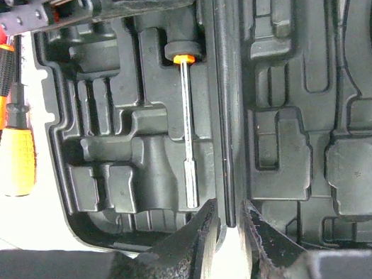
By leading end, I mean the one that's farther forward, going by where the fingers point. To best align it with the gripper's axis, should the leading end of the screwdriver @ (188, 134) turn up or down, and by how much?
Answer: turn it down by 50°
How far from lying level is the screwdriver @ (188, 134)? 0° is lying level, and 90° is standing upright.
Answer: 1°
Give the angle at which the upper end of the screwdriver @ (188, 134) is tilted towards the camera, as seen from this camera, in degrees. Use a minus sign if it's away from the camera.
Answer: 2
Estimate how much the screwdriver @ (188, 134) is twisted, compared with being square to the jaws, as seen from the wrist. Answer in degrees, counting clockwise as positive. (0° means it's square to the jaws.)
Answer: -2
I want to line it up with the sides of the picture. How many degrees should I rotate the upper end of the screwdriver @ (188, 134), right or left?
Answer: turn it right by 3°
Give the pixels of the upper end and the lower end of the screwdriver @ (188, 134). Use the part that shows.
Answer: (184, 54) and (192, 208)
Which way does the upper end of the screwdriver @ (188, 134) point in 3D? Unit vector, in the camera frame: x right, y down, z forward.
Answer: (-0.05, -1.00, -0.05)
